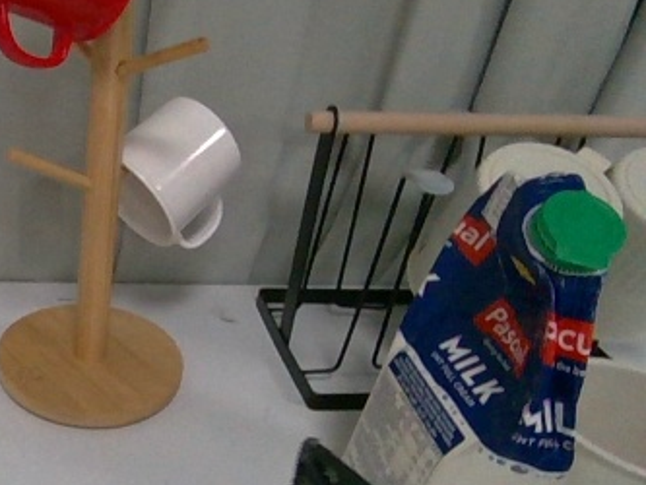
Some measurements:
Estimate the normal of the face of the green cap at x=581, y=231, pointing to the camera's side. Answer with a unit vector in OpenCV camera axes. [0.08, -0.53, -0.84]
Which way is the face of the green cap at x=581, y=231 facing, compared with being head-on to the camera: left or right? right
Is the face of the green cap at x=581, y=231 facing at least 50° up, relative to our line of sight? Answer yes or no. no
